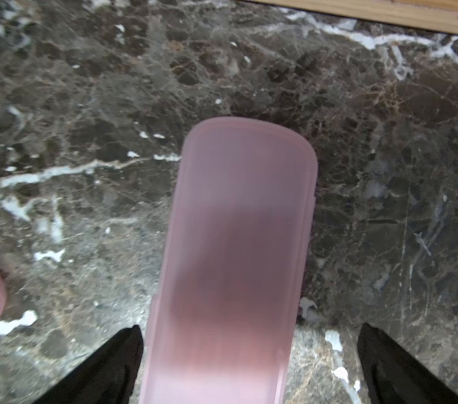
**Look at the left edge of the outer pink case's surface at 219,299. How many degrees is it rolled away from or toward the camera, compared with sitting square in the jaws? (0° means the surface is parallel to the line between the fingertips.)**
0 degrees

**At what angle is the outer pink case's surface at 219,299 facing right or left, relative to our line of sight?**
left by 8 degrees

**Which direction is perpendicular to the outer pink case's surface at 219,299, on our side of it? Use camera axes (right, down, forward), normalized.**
(-0.09, -0.05, -0.99)

